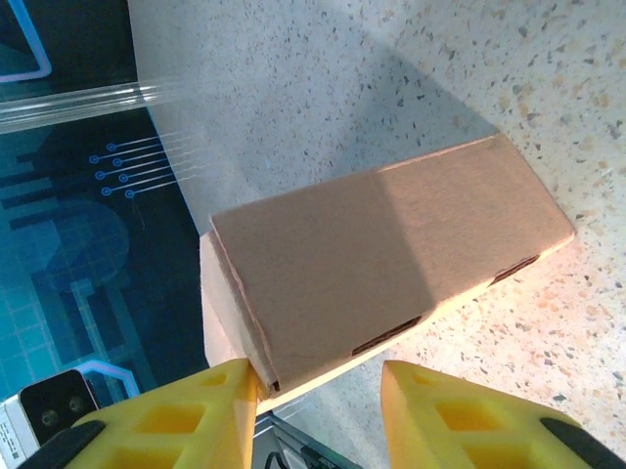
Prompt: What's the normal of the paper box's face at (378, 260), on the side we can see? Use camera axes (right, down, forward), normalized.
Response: [0.25, -0.41, -0.88]

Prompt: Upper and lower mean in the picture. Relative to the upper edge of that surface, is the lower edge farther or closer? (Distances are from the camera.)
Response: Closer.

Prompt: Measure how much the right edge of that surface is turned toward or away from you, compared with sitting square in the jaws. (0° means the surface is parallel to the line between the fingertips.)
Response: Away from me by 15°.

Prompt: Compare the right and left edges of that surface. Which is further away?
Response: The right edge.

